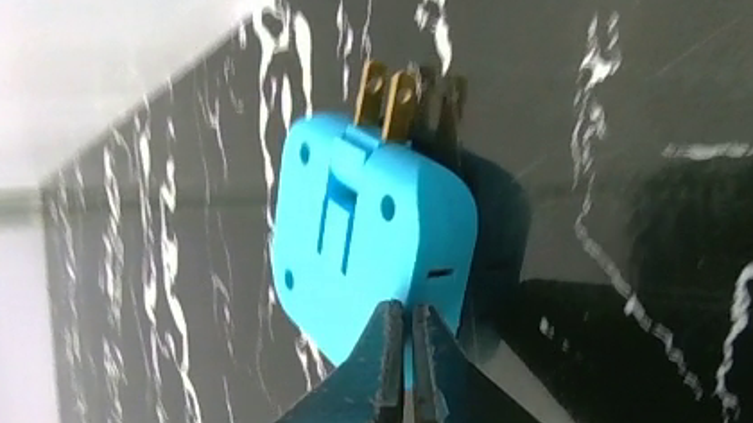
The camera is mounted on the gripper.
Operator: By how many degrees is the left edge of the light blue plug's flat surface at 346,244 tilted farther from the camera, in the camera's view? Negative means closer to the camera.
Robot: 61
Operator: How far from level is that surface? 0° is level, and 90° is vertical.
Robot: 2 deg
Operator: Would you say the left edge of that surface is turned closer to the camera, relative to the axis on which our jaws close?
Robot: No
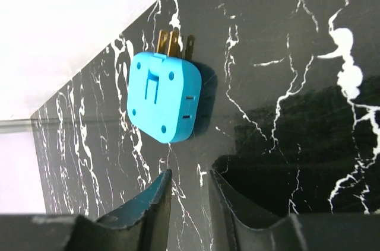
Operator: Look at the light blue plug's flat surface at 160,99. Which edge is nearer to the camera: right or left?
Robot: Right
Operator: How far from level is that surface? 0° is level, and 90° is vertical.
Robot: 0 deg
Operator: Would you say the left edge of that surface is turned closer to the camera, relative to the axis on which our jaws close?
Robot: No
